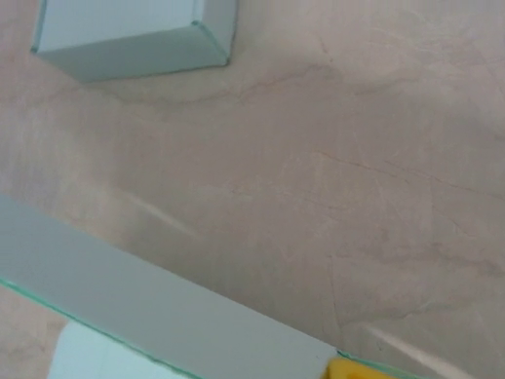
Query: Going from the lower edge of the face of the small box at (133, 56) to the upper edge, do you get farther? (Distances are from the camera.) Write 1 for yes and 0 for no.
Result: 0
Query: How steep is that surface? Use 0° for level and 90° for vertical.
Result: 86 degrees
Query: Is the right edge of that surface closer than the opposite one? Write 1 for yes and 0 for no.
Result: 1
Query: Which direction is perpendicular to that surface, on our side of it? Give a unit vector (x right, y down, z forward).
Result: x=-0.14, y=0.95, z=-0.29
